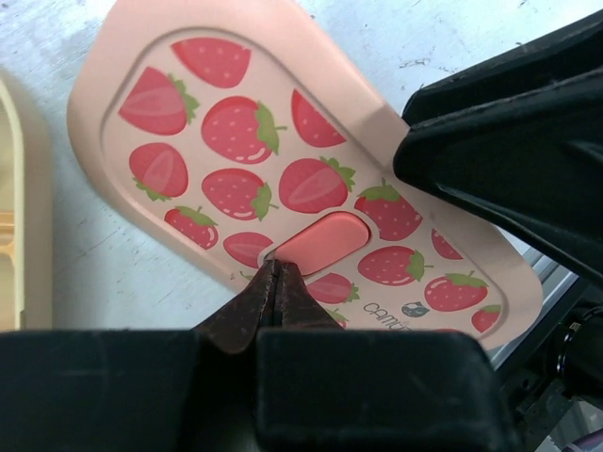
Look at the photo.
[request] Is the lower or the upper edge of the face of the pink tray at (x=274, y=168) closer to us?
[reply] upper
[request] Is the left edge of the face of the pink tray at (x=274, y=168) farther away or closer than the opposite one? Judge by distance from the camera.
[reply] farther away
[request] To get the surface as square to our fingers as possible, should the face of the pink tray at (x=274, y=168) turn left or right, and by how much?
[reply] turn it right by 10°
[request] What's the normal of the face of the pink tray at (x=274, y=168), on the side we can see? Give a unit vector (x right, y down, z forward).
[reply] x=-0.17, y=0.64, z=-0.75
